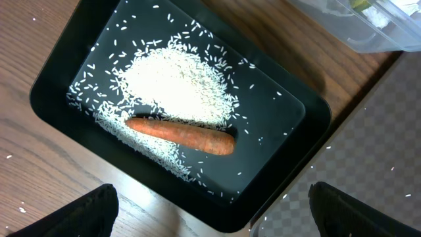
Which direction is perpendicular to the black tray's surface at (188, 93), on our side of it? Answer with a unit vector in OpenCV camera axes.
x=0.00, y=0.19, z=-0.98

